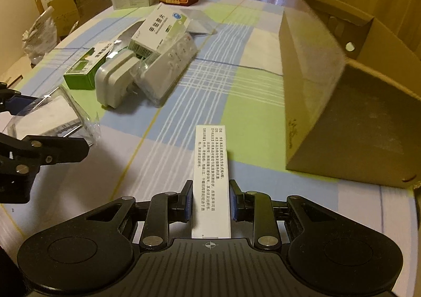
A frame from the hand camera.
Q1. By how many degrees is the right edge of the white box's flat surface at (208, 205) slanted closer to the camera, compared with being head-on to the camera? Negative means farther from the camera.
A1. 0

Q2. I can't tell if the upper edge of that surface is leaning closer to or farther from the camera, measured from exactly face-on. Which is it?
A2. Farther from the camera

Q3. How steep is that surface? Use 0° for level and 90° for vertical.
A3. 7 deg

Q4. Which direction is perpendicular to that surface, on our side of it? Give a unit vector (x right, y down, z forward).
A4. x=0.00, y=-0.63, z=-0.78

